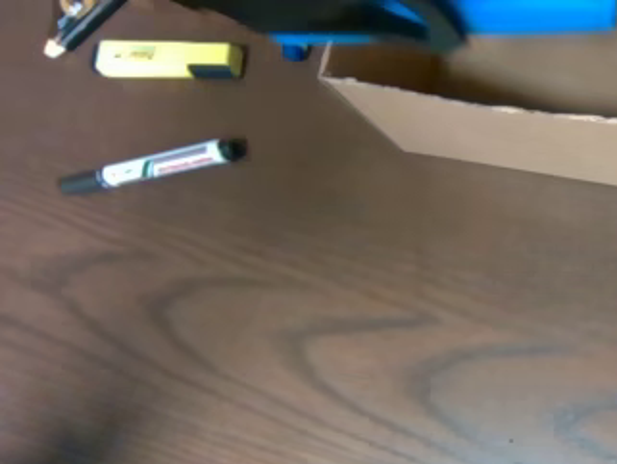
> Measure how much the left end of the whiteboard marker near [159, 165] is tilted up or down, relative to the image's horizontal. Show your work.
Ends: left [59, 188]; right [245, 145]
Result: 13 degrees down.
